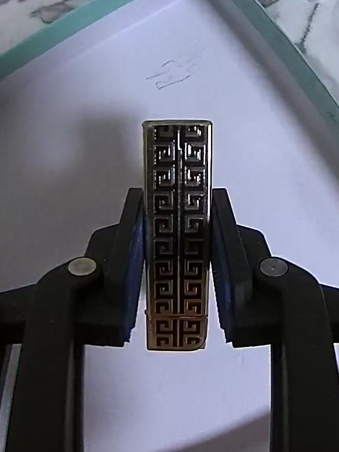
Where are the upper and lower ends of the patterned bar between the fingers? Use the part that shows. x=182, y=120 and x=174, y=350
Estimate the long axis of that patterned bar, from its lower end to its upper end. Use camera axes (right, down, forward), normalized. [0.03, -0.98, -0.22]
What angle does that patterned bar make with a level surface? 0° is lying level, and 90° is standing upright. 13 degrees
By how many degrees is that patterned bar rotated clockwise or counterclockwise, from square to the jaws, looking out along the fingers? 2 degrees CW
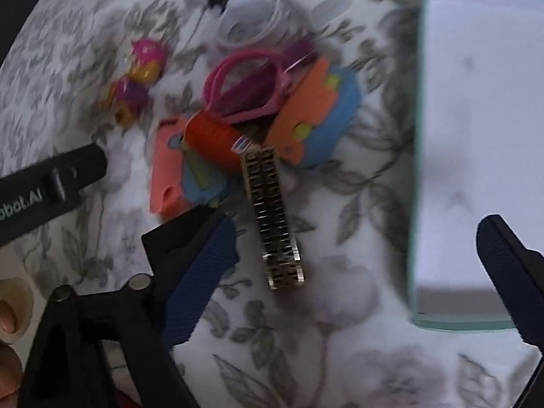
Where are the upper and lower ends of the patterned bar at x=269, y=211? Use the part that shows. x=251, y=133 and x=291, y=288
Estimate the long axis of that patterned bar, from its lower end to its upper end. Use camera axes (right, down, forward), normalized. [-0.23, -0.97, -0.06]
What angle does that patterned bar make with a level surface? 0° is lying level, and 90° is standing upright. 17 degrees
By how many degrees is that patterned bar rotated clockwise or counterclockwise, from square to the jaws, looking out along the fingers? 15 degrees CCW
